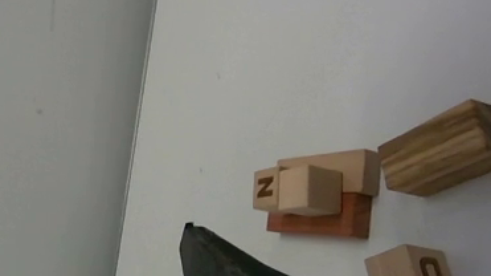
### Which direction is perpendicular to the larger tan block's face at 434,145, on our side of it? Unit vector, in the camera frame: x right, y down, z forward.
[-0.81, -0.21, -0.55]

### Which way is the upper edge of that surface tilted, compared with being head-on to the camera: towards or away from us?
away

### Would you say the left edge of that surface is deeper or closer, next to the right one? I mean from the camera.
deeper

